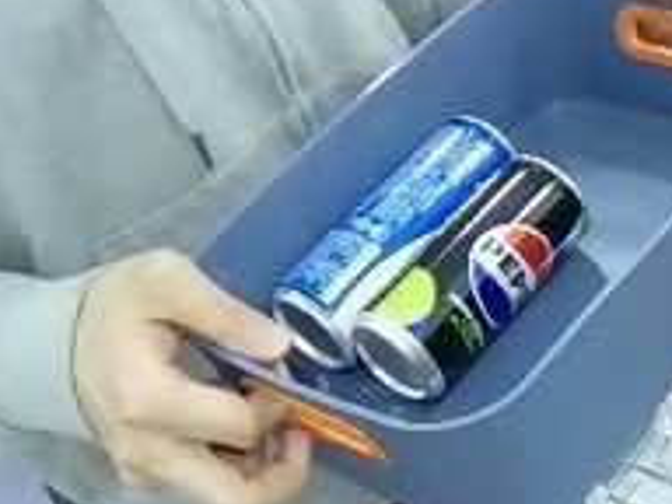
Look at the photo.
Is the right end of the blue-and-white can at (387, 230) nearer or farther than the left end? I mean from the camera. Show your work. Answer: Ends: right (494, 127); left (284, 337)
Axis, left to right (right, down, forward): x=0.64, y=-0.65, z=0.40
Result: farther
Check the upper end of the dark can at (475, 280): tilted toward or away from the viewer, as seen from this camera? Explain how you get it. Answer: Ends: upper (571, 182); lower (382, 381)
Axis, lower to upper (right, down, forward): x=0.63, y=-0.64, z=0.44
Result: away from the viewer
